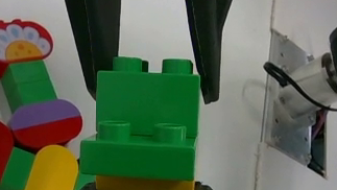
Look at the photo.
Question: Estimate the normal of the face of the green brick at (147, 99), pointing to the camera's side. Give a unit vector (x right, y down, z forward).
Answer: (-0.05, -0.11, -0.99)

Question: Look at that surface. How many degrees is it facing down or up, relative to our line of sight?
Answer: 6° up

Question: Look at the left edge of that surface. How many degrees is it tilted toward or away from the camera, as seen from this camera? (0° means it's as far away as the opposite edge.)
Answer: 6° away

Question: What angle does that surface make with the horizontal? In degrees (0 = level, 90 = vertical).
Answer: 42°

